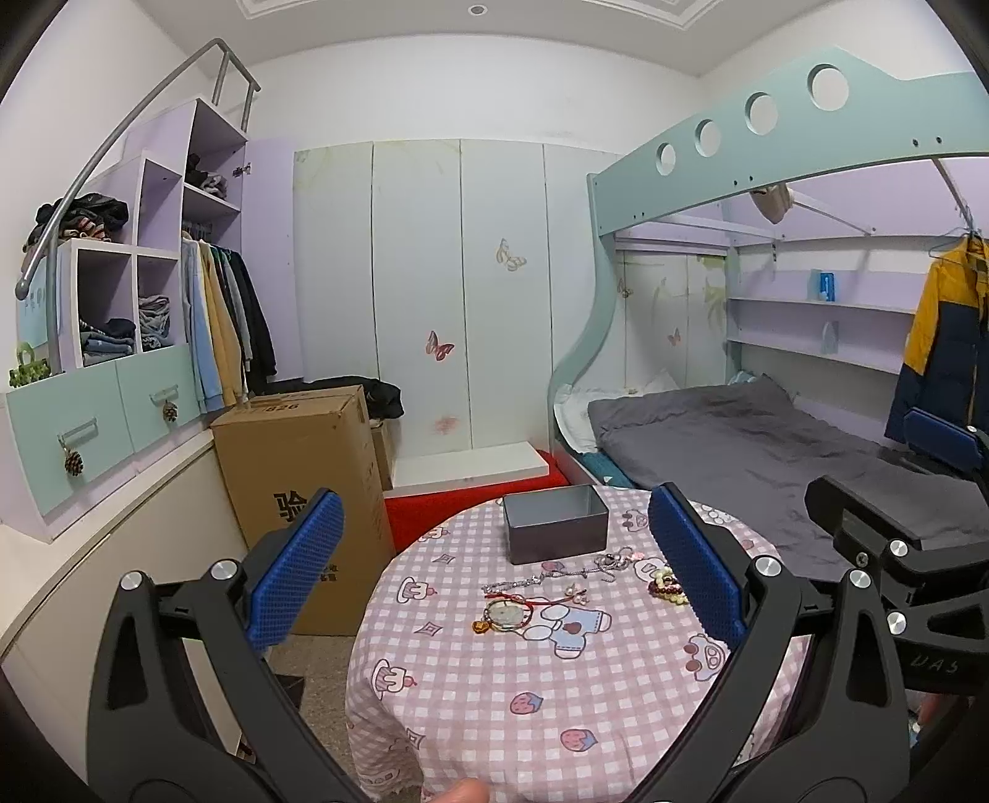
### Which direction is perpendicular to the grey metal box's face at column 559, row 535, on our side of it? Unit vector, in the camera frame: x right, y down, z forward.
x=0.09, y=0.26, z=-0.96

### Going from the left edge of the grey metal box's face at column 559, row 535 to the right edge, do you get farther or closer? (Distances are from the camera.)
farther

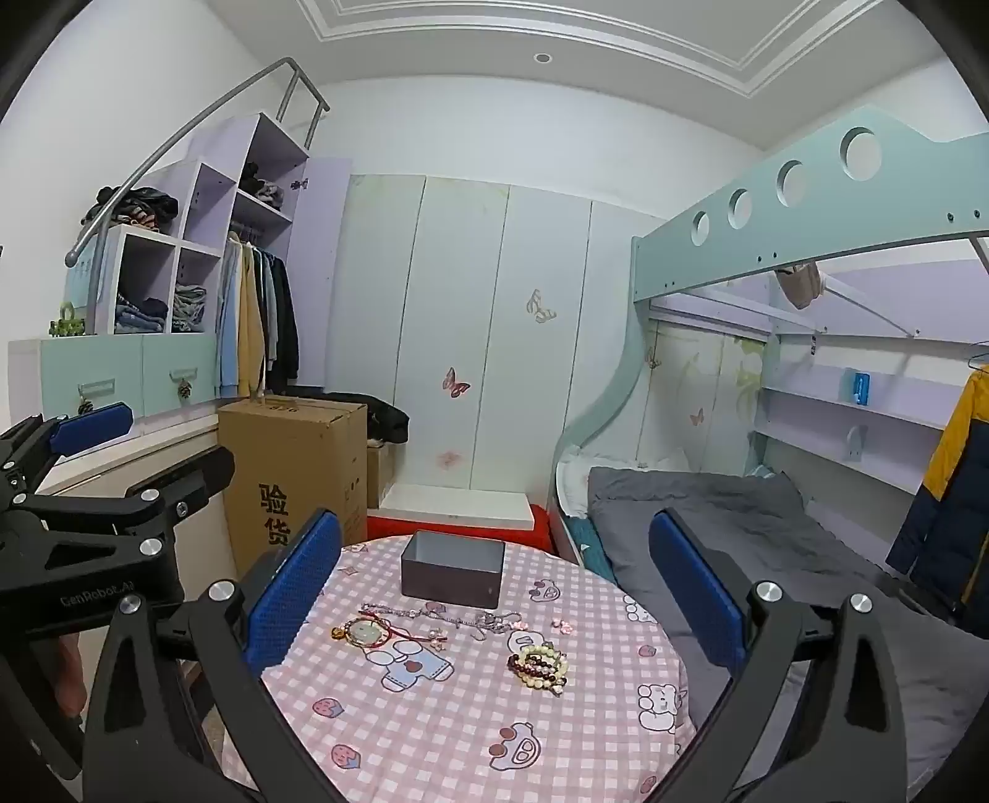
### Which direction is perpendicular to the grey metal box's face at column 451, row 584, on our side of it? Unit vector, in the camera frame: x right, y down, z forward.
x=-0.06, y=0.14, z=-0.99

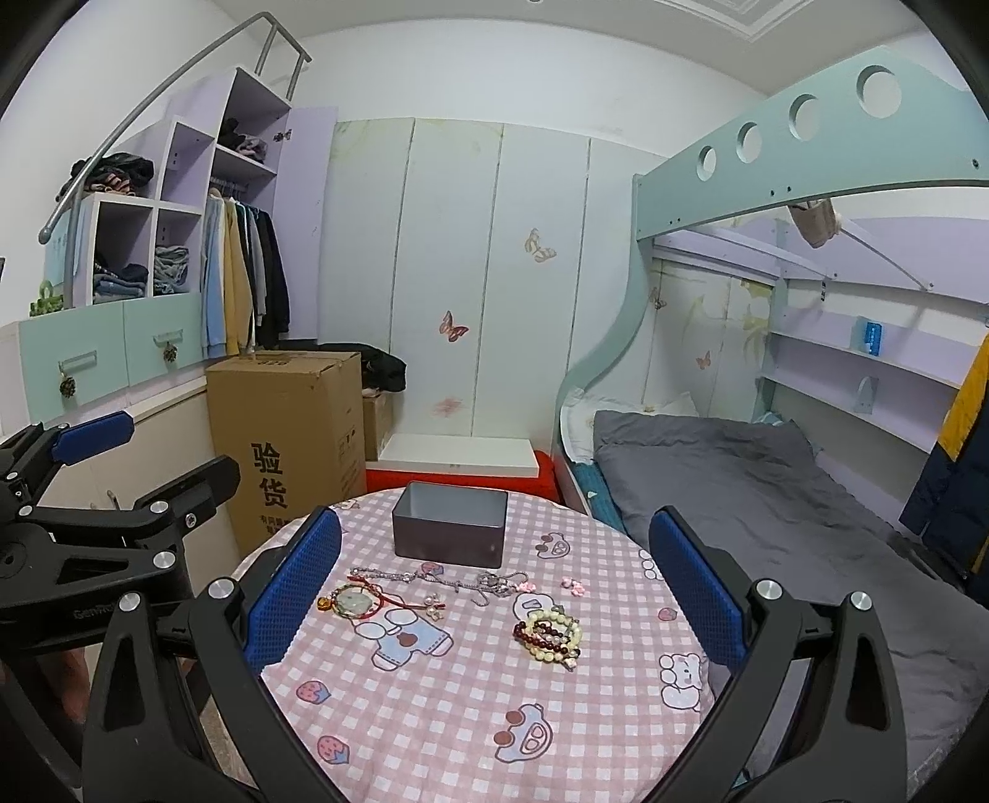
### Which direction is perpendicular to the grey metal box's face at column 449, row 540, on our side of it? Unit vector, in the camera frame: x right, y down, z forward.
x=-0.06, y=0.27, z=-0.96

